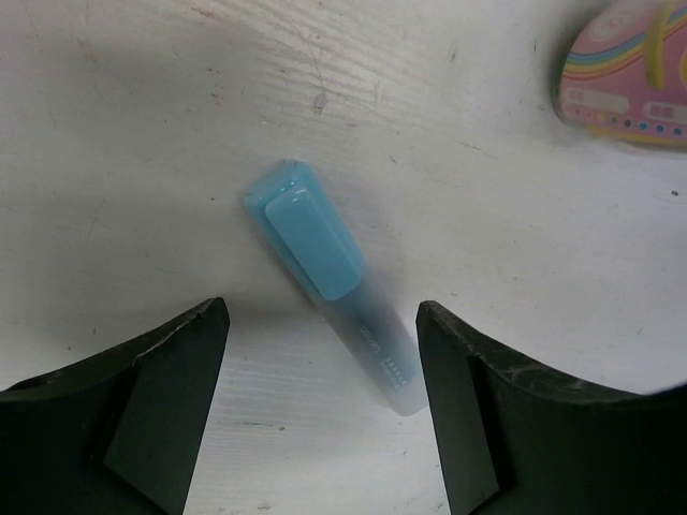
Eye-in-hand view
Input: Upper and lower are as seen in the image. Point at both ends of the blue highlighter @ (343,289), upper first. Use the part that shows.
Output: (269,173) and (421,409)
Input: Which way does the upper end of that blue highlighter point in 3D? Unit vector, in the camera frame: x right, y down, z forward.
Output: (-0.43, -0.71, -0.55)
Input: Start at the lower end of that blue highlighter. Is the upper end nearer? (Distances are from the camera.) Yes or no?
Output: Yes.
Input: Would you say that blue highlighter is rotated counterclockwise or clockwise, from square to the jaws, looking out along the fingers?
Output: Counterclockwise.
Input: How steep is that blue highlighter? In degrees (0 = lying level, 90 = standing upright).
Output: 6°.
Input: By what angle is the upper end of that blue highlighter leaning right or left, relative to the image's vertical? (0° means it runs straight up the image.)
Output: 33° left.
